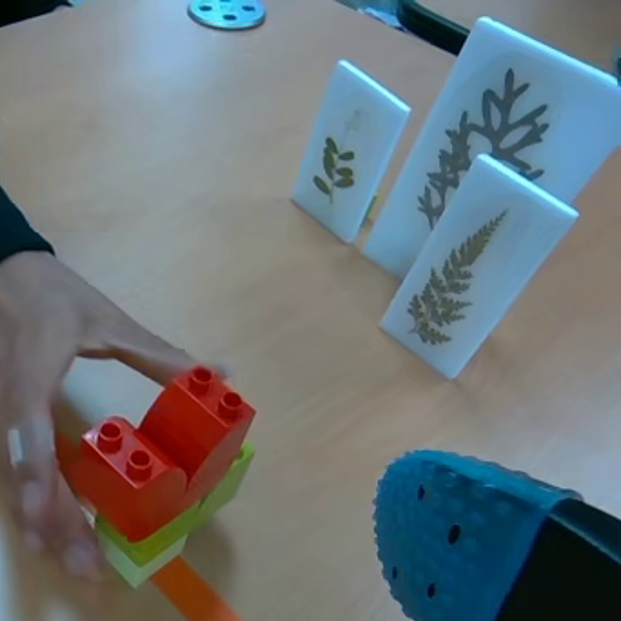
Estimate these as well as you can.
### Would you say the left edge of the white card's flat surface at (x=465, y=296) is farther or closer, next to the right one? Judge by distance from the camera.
farther

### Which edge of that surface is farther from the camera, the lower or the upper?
the lower edge

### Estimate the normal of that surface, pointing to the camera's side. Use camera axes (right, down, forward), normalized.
(-0.61, 0.23, -0.76)

